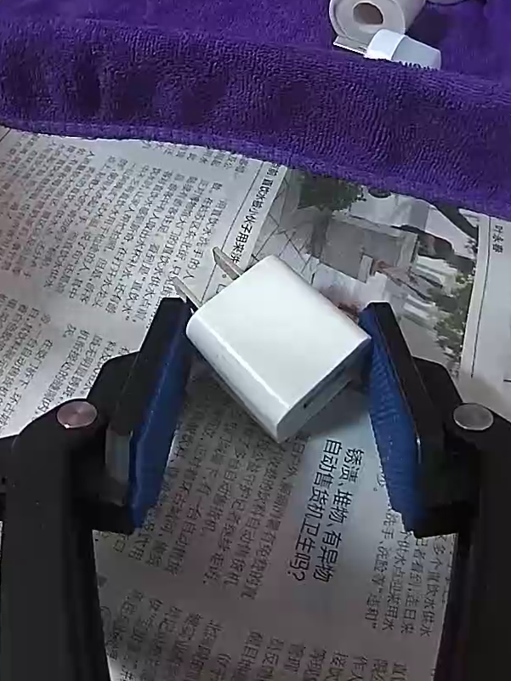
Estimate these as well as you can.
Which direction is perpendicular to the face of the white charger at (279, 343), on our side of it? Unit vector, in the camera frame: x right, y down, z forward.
[-0.07, -0.37, -0.92]
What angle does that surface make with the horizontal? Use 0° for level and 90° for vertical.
4°
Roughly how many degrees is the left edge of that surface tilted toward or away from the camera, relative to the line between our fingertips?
Away by 3°
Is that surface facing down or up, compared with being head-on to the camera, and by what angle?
Up by 22°
